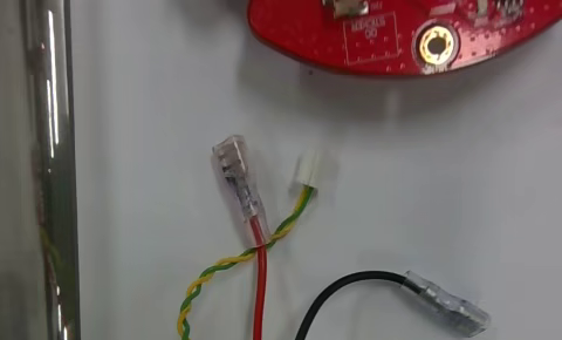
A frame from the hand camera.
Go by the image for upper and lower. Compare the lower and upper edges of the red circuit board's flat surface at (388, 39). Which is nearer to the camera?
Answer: lower
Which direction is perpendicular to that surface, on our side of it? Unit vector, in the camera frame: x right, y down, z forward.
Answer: (-0.04, -0.21, -0.98)
